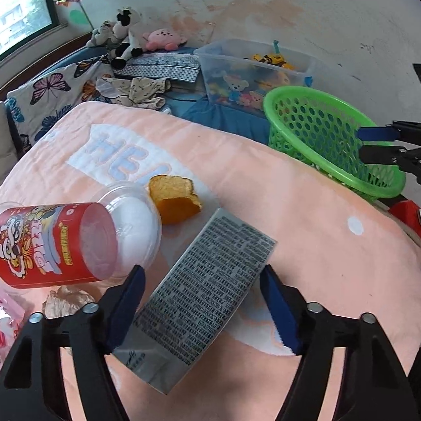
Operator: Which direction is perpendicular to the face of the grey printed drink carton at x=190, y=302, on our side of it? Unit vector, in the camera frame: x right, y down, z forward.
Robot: [0.03, -0.48, -0.88]
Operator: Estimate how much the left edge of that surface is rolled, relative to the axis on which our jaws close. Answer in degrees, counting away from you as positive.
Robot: 2
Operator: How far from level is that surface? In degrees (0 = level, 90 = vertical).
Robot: 4 degrees
